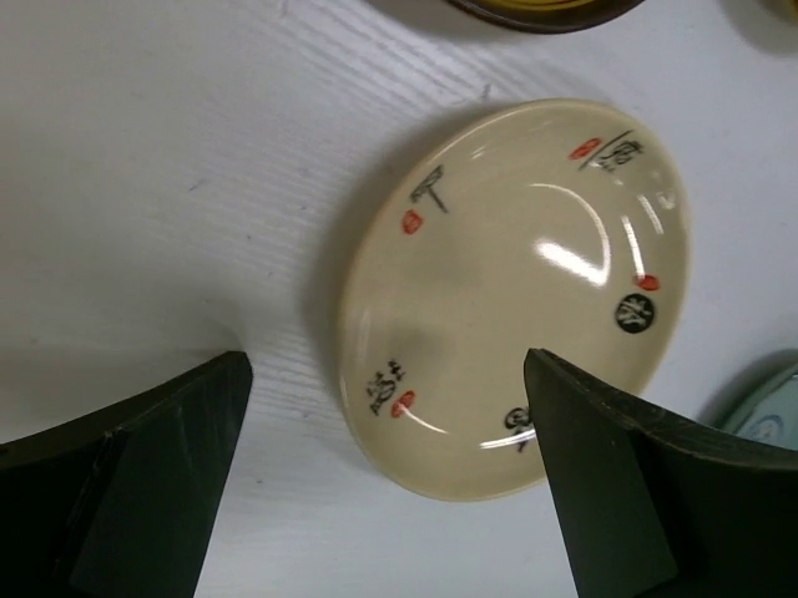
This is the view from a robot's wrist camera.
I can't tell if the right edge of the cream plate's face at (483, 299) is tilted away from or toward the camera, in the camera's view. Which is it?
Away
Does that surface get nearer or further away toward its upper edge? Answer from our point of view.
Nearer
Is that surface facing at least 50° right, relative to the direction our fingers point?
No
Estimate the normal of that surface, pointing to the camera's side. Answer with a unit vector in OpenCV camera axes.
x=0.40, y=0.34, z=-0.85
